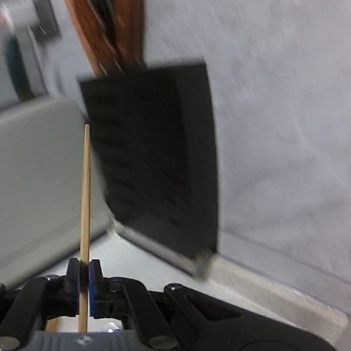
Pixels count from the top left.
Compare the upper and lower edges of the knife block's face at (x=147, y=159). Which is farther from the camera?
The lower edge
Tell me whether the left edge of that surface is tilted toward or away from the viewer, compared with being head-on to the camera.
Away from the viewer
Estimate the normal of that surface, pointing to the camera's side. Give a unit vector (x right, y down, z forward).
[-0.62, 0.40, -0.68]
